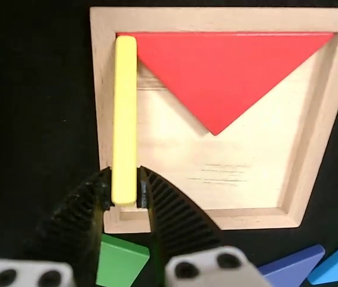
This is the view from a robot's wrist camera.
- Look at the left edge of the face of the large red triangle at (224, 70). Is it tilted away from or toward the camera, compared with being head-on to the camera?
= Toward the camera.
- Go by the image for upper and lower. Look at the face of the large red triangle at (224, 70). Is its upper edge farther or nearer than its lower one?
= Nearer.
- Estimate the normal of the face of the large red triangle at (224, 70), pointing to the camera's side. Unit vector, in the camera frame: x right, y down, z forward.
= x=0.16, y=0.41, z=-0.90
